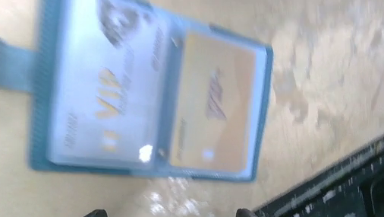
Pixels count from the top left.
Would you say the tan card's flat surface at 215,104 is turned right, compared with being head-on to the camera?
Yes.
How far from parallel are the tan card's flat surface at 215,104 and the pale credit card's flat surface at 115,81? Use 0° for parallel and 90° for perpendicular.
4 deg.
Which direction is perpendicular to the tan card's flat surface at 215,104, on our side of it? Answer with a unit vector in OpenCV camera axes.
[0.56, -0.03, -0.83]
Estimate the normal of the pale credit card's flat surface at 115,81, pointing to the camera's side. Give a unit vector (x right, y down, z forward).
[0.50, -0.04, -0.87]
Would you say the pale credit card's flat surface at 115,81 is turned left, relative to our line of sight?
No.
